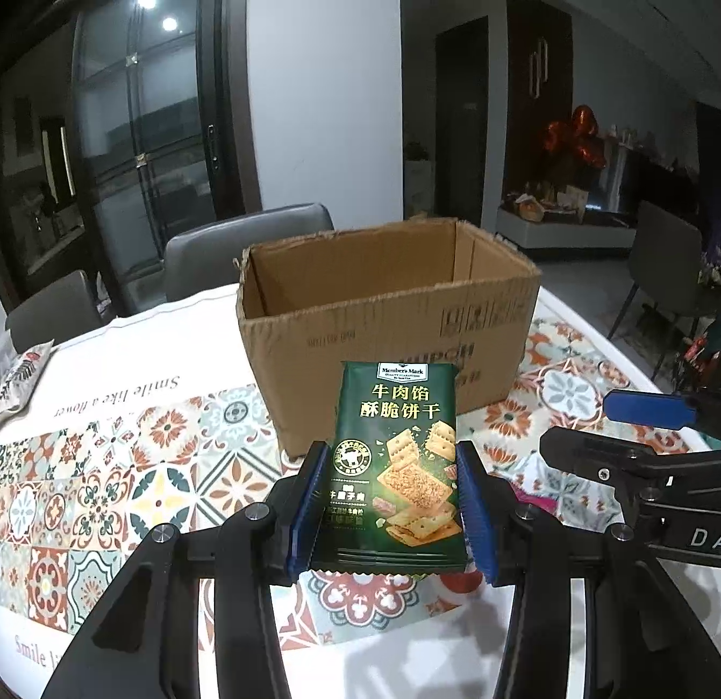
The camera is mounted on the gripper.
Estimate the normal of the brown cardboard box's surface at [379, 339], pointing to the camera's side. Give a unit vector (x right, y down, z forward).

[0.24, 0.61, -0.76]

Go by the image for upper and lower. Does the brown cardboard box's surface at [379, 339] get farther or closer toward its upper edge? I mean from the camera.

Closer

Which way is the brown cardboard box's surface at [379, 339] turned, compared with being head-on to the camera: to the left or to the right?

Right

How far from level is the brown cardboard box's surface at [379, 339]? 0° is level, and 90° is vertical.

89 deg

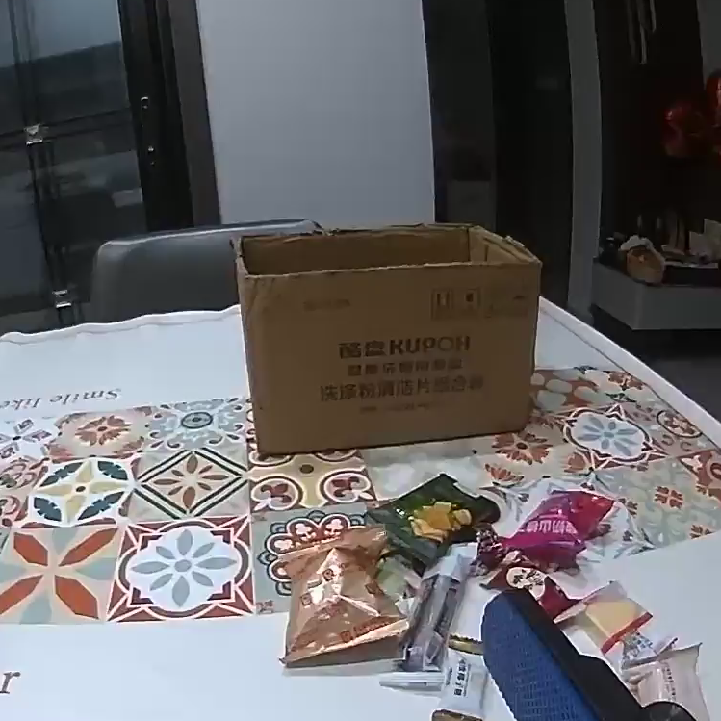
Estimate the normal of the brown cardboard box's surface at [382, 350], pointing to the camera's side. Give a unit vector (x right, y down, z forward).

[0.19, 0.41, -0.89]

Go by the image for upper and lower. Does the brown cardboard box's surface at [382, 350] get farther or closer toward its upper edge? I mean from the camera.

Closer

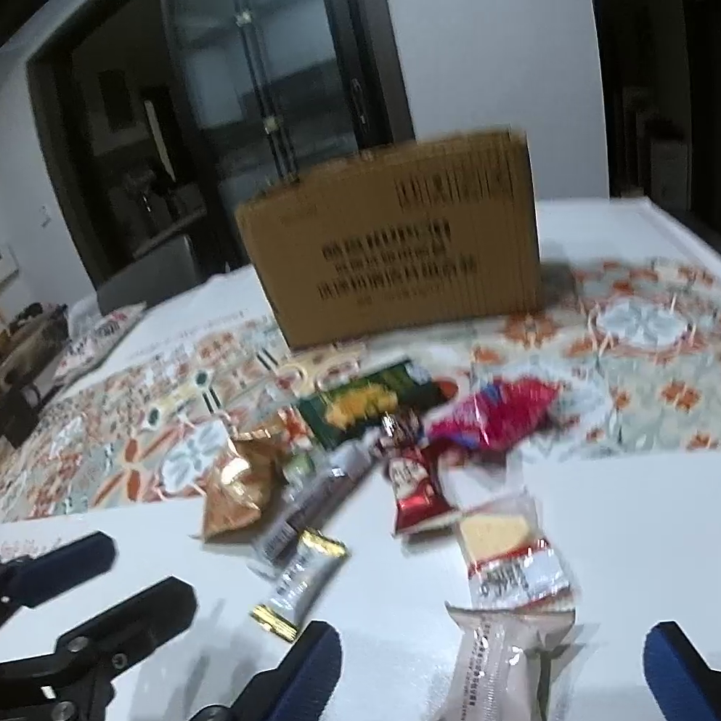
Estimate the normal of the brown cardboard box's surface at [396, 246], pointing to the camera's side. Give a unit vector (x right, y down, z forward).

[-0.22, 0.57, -0.79]

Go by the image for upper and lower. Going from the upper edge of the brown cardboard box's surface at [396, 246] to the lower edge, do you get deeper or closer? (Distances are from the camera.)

Deeper

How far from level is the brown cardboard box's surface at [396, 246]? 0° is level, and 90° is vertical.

89 deg

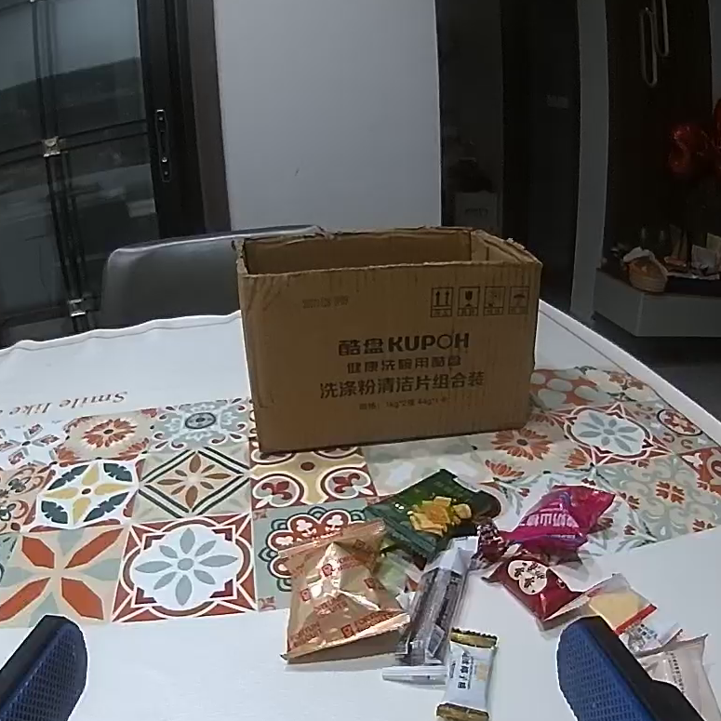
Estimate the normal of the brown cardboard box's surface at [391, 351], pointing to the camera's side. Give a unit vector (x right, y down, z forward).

[0.18, 0.40, -0.90]

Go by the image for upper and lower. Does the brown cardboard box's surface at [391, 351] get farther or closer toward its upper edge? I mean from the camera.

Closer

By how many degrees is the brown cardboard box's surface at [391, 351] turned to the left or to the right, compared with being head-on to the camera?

14 deg right

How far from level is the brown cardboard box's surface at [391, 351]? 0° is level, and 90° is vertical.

88 deg

